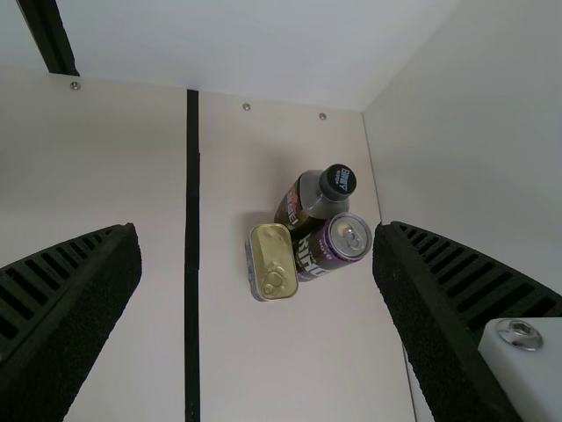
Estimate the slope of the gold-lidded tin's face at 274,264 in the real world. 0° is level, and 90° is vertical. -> 4 deg
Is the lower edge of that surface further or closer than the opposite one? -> closer
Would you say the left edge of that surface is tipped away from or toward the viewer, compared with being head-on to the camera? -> toward
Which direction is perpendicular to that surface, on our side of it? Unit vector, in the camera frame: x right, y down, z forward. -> x=0.24, y=-0.30, z=-0.92
